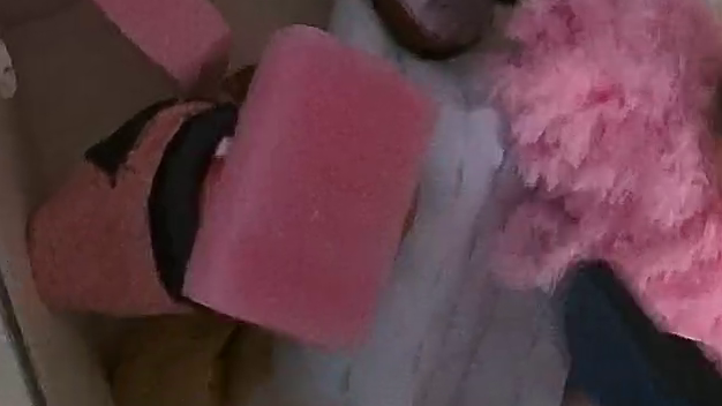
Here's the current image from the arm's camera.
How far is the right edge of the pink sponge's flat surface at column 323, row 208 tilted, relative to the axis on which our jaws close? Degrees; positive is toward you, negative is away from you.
-23

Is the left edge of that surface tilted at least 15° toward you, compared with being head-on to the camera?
Yes.

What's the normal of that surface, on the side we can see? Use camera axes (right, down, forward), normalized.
[0.51, 0.10, -0.85]

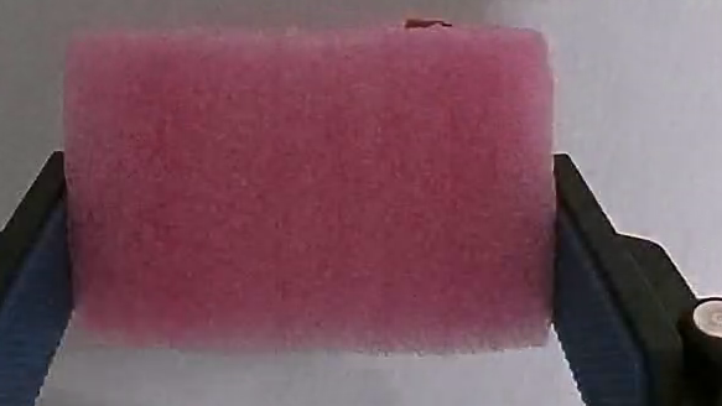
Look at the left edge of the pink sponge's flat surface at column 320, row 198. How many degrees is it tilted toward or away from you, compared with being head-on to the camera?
Toward by 1°.

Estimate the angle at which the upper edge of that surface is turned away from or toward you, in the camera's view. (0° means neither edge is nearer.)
Toward by 6°.

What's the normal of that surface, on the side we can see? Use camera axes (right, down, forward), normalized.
[0.08, 0.12, -0.99]

